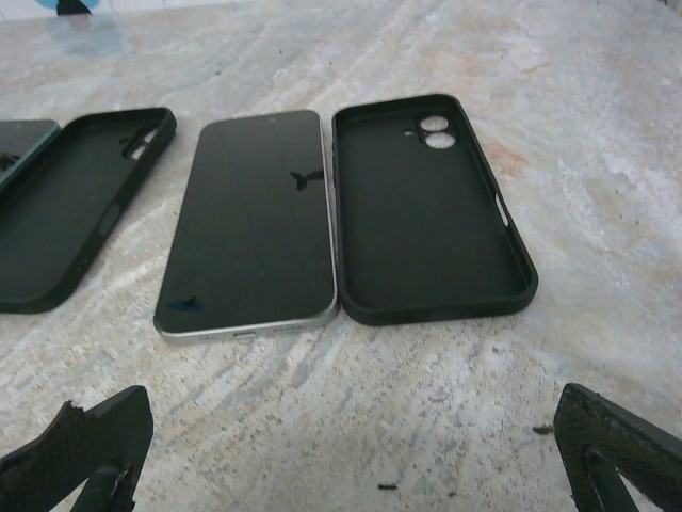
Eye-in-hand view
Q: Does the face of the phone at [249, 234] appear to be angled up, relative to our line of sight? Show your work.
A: Normal (right, down, forward): (-0.09, -0.66, -0.75)
Result: yep
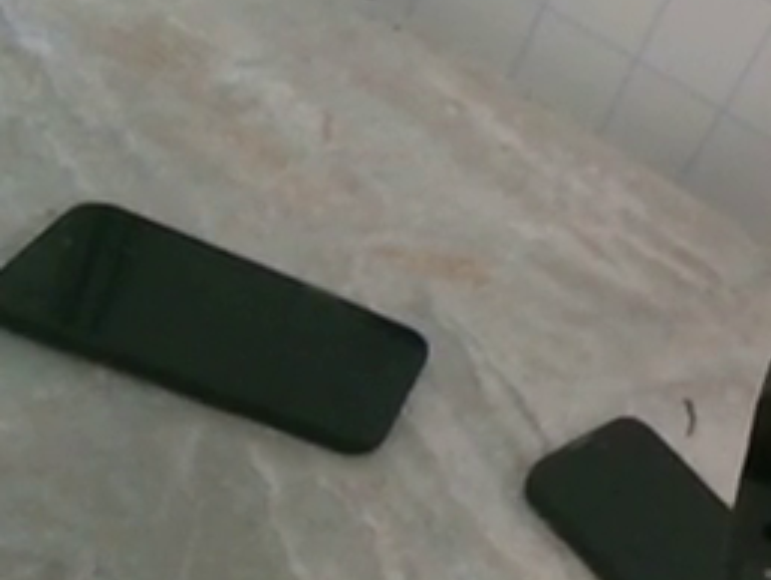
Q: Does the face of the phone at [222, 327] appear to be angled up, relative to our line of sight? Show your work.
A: Normal (right, down, forward): (0.26, -0.68, -0.69)
Result: yep
